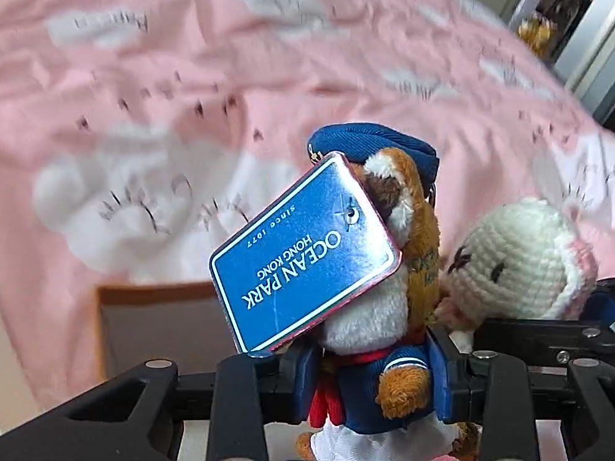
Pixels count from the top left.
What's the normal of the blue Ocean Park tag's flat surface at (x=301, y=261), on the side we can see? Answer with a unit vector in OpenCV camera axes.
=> (-0.51, -0.16, -0.84)
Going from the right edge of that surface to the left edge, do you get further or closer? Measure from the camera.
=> further
